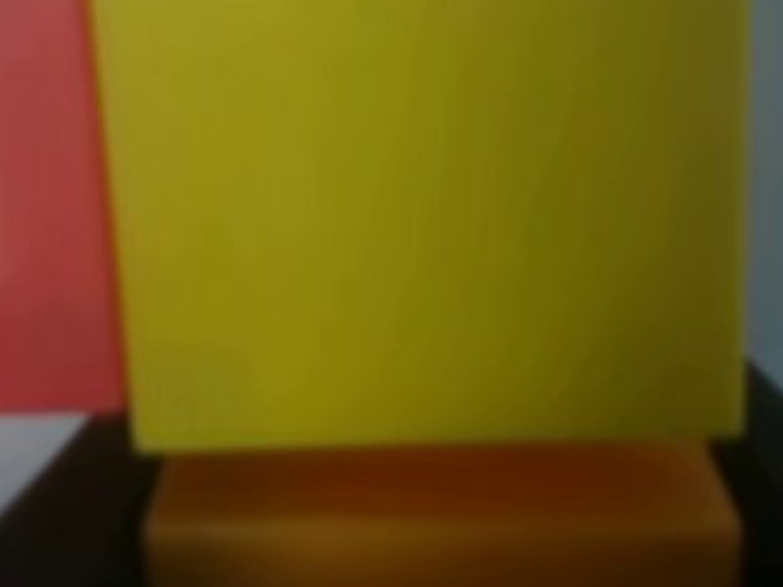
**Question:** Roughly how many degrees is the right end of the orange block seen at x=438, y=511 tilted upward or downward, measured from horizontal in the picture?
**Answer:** 1° upward

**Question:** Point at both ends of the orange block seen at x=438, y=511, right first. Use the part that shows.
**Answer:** x=737, y=506 and x=145, y=518

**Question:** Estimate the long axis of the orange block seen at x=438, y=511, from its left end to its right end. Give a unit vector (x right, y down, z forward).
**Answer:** x=1.00, y=-0.03, z=-0.01

